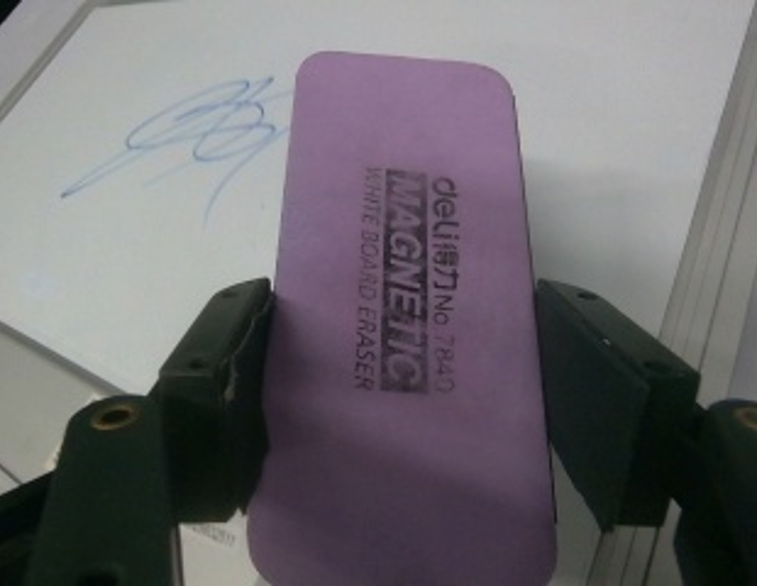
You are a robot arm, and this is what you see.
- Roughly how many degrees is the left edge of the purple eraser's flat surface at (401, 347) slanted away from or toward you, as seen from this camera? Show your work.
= Normal (right, down, forward): x=0.06, y=-0.34, z=-0.94
Result: 6 degrees toward me
